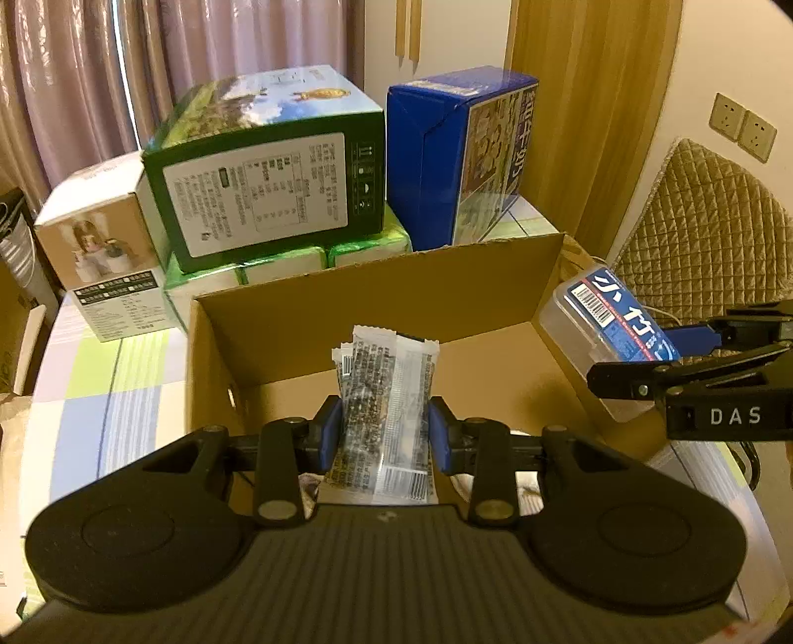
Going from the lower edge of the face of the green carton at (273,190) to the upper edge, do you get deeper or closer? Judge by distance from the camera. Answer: Closer
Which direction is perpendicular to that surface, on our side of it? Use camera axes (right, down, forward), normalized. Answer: [0.32, 0.71, -0.63]
